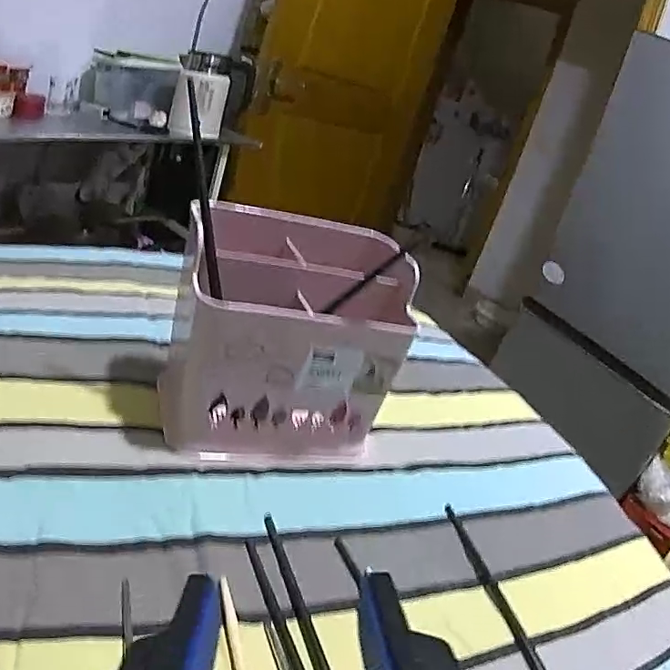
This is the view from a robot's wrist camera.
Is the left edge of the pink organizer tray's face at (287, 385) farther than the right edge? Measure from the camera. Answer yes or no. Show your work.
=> Normal (right, down, forward): [0.30, 0.53, -0.79]
Result: no
